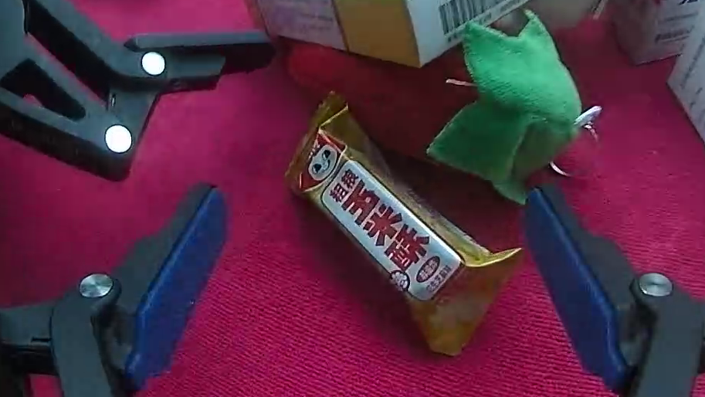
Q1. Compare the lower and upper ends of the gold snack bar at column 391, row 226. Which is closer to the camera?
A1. Lower

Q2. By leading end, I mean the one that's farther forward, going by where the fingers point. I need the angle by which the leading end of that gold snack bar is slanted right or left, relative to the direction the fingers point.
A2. Left by 43 deg

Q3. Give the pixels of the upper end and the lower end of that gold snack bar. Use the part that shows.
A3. column 295, row 124 and column 491, row 324

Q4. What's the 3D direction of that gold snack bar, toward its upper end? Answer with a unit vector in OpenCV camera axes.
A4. x=-0.61, y=-0.67, z=0.42

